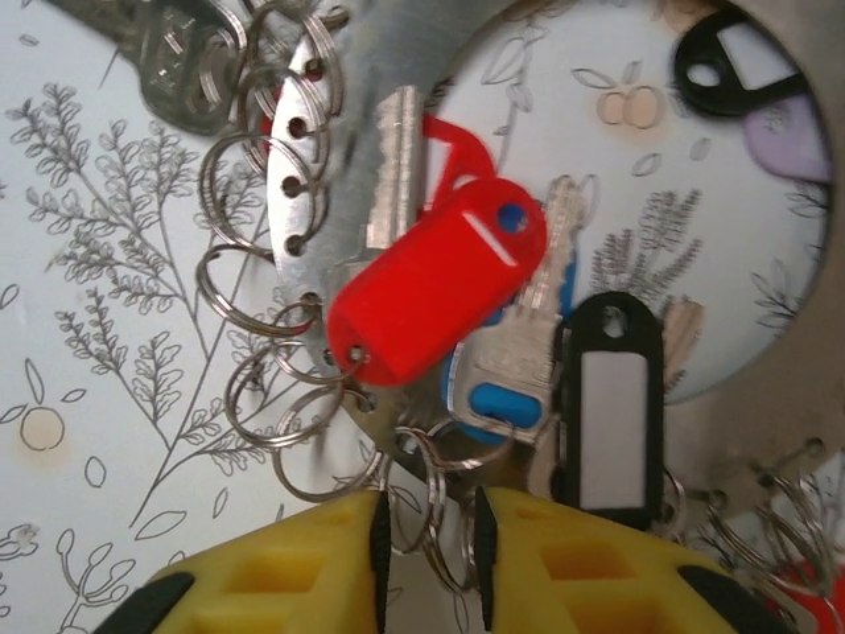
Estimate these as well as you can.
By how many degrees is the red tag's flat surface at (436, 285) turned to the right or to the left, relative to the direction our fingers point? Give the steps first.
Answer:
Normal (right, down, forward): x=0.06, y=-0.03, z=-1.00
Fingers: x=0.00, y=-0.42, z=0.91
Result: 4° right
